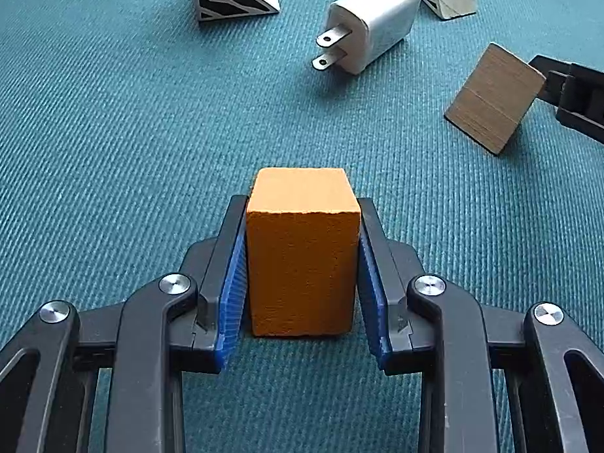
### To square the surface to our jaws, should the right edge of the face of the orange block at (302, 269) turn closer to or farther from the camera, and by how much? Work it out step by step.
Normal (right, down, forward): [0.03, 0.41, -0.91]
Line between the fingertips: [1.00, 0.00, 0.02]
Result: Turn it 1 degree closer to the camera.

